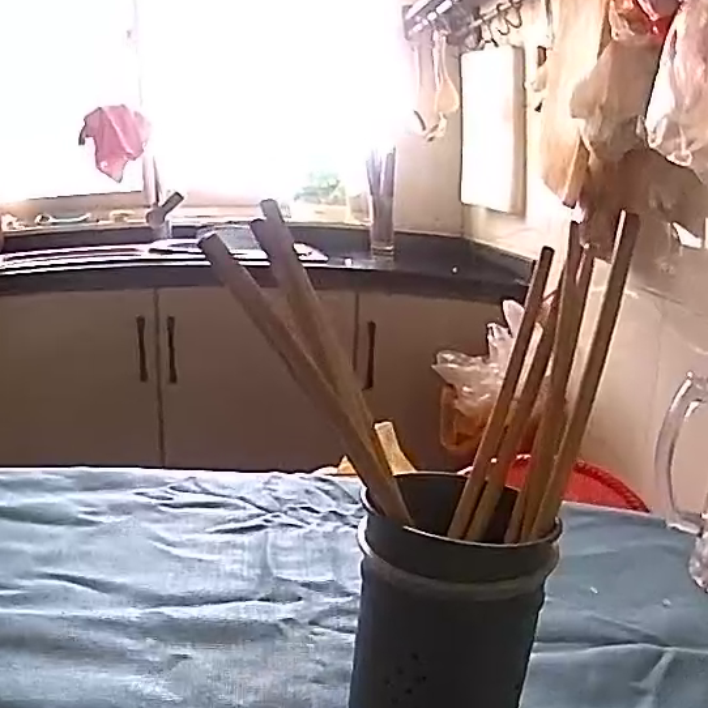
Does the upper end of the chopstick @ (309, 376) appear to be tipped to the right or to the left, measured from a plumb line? left
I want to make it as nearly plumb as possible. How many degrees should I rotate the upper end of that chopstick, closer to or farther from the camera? turn it 8 degrees farther from the camera
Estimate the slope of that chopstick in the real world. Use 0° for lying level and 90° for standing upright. 52 degrees
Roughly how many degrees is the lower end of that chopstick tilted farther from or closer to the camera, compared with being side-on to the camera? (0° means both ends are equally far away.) 18 degrees farther
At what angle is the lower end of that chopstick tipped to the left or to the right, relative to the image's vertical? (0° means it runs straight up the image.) 36 degrees right
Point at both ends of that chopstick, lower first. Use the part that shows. (408, 523) and (201, 236)
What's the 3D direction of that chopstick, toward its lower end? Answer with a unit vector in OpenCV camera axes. [0.53, 0.80, 0.30]
